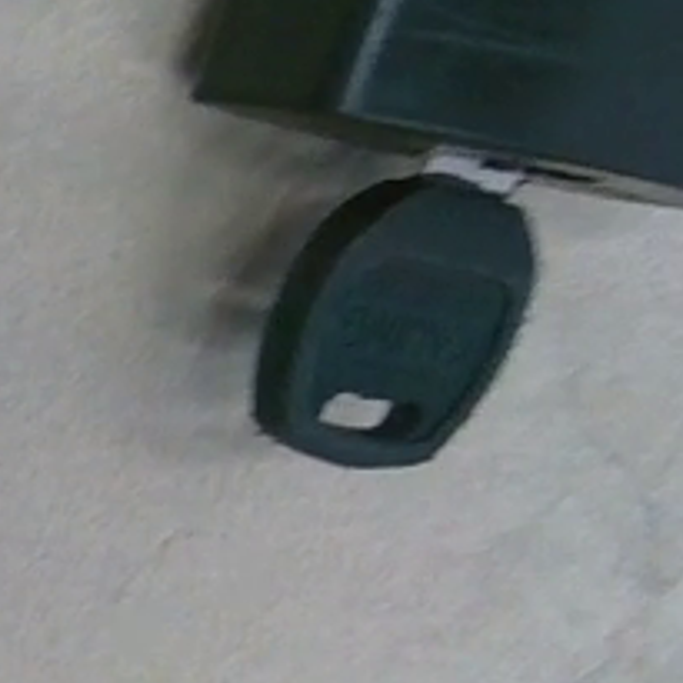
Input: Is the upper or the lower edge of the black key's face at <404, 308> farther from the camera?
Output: Lower
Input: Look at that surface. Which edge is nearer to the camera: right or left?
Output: Left
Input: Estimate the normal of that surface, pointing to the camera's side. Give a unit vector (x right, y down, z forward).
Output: x=0.66, y=0.30, z=-0.69
